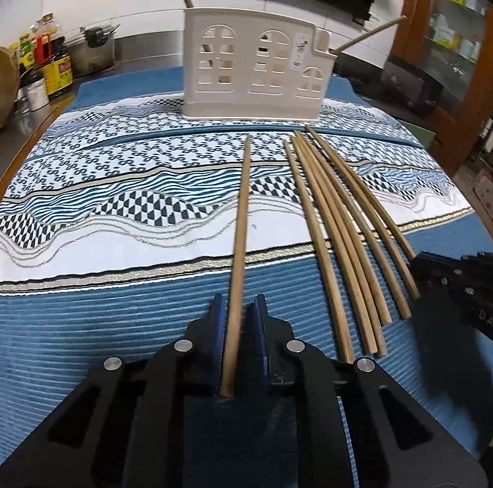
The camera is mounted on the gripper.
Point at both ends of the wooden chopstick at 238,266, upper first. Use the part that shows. 248,135 and 228,396
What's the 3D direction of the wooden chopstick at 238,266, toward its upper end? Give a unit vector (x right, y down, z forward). (0.05, -0.80, 0.60)
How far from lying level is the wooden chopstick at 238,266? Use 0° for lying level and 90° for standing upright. 2°.
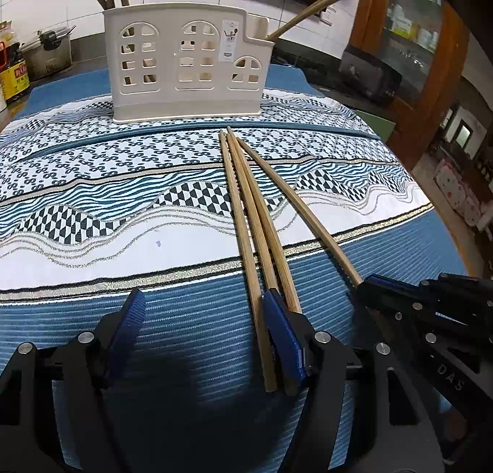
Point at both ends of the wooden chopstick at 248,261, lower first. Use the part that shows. 269,392 and 218,131
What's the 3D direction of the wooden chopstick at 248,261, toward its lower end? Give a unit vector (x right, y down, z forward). (0.18, 0.83, -0.52)
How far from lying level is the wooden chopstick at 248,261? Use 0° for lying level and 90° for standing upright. 0°.
